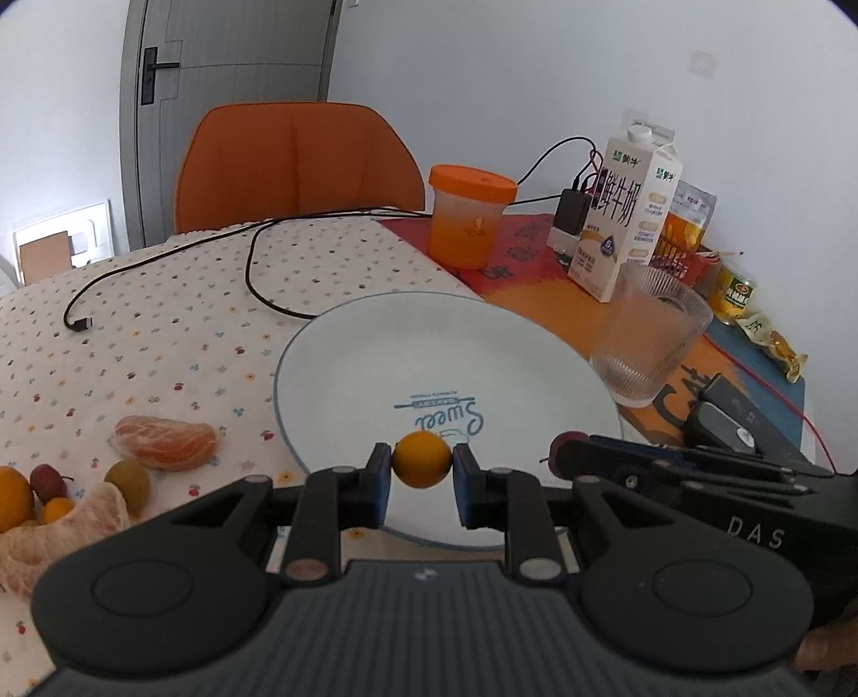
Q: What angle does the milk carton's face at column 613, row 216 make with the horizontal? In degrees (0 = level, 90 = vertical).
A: 89°
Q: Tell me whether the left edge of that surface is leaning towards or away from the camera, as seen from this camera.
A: away from the camera
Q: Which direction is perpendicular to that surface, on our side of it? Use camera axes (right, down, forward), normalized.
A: [-0.90, 0.13, -0.42]
